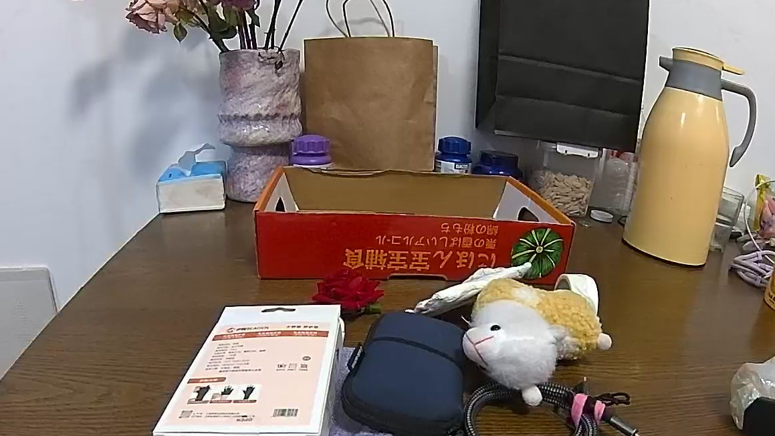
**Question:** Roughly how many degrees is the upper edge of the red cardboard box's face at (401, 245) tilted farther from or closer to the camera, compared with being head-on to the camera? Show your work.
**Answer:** Normal (right, down, forward): (0.09, 0.33, -0.94)
Result: 23° closer to the camera.

